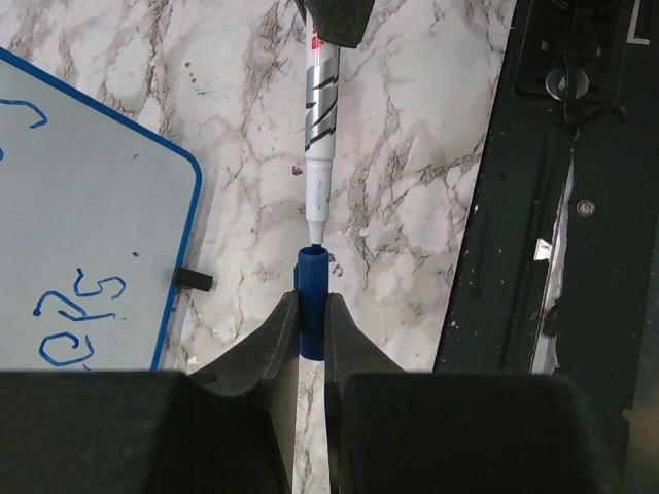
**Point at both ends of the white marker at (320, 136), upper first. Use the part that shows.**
(325, 11) and (315, 244)

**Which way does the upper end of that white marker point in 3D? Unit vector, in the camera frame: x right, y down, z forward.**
x=0.05, y=-0.92, z=-0.39

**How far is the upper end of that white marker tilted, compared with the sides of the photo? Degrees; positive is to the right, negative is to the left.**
2

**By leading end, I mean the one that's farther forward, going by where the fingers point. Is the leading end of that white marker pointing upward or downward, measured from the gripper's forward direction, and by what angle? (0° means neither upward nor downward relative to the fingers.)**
up by 63°

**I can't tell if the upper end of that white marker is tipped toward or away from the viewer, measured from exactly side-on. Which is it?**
toward

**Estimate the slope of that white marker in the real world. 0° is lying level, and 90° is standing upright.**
34°

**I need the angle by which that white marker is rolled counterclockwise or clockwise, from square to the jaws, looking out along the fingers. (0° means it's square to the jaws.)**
CW by 4°

